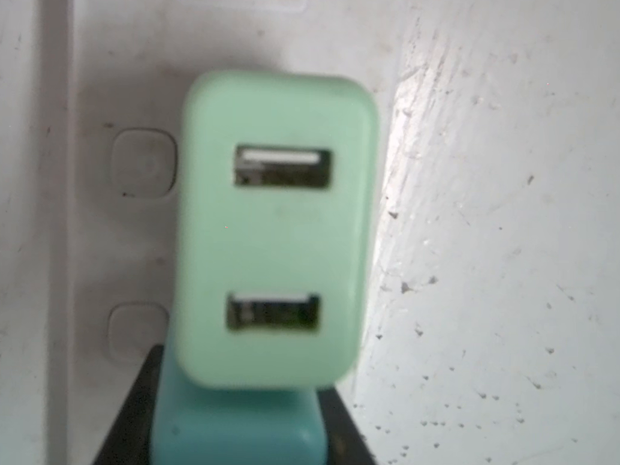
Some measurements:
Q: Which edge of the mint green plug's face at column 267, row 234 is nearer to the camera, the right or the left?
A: the left edge
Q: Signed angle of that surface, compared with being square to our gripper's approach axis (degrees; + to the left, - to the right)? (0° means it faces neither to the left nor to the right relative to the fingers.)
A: -2
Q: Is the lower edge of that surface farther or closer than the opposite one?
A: farther
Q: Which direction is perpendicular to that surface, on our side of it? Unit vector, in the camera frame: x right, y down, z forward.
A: [0.23, 0.37, -0.90]
